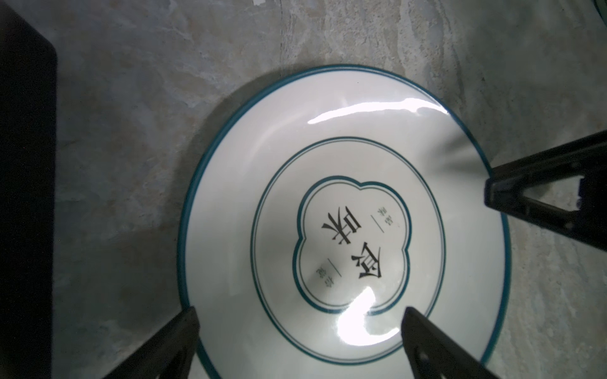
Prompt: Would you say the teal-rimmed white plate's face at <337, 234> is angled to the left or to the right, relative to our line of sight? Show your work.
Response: Normal (right, down, forward): x=0.22, y=-0.09, z=-0.97
Result: right

